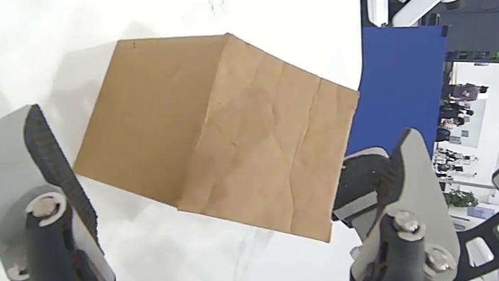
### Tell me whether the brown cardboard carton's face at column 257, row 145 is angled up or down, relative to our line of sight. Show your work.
Normal (right, down, forward): x=0.55, y=0.11, z=-0.83
Result: down

